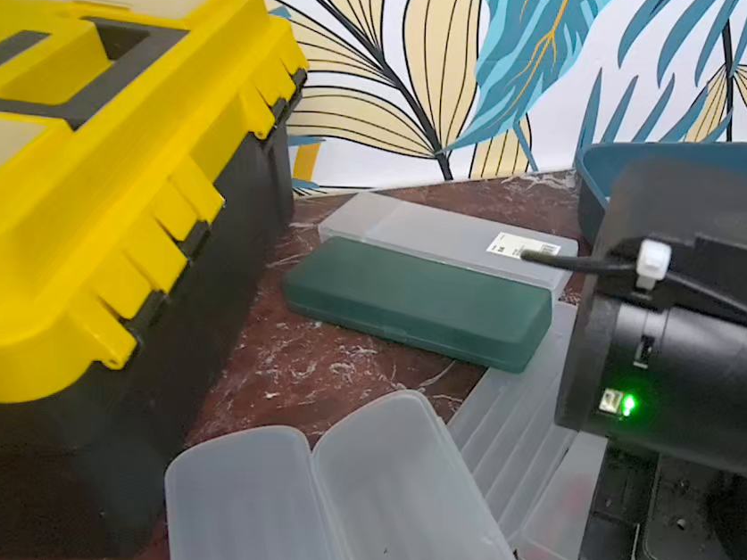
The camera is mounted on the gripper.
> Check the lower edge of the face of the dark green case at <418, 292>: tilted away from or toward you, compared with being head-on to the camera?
Toward me.
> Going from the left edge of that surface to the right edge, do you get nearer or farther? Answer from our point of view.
Nearer.
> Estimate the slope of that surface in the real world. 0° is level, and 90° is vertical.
6°.
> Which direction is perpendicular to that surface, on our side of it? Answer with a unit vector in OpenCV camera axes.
[-0.13, -0.82, -0.55]
